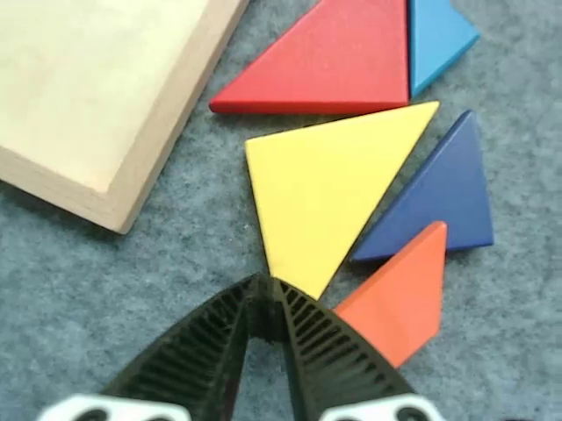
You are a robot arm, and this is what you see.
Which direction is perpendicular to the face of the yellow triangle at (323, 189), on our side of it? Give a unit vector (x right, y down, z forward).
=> [0.01, -0.10, -0.99]
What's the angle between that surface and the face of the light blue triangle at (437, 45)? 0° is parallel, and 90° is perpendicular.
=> 1°
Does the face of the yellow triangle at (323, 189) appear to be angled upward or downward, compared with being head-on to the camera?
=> Up
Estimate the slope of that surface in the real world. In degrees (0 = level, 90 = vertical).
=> 2°
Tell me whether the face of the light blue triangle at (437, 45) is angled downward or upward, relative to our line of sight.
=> Up
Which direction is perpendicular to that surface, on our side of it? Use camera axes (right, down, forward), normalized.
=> [0.02, -0.12, -0.99]
